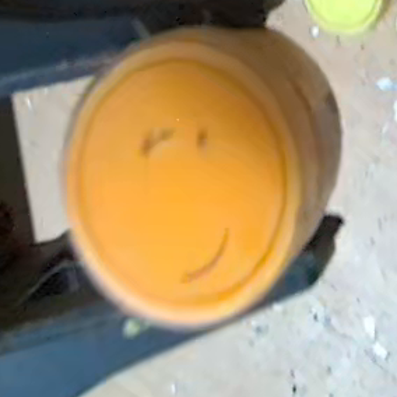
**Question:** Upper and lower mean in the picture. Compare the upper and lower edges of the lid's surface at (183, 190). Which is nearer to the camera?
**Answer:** The upper edge.

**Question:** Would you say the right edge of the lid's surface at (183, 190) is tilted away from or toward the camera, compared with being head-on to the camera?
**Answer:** Toward the camera.

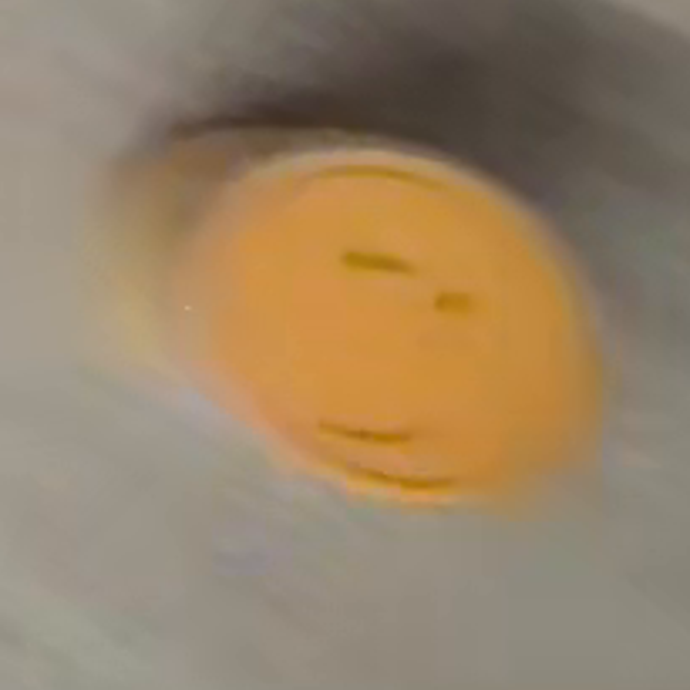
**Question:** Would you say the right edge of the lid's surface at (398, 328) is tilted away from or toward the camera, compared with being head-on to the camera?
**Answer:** Away from the camera.

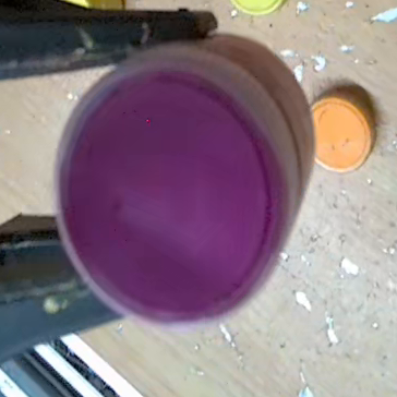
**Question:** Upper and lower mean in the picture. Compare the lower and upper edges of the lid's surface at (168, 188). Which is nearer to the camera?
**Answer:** The upper edge.

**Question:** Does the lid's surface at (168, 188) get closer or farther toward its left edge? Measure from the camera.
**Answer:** Farther.

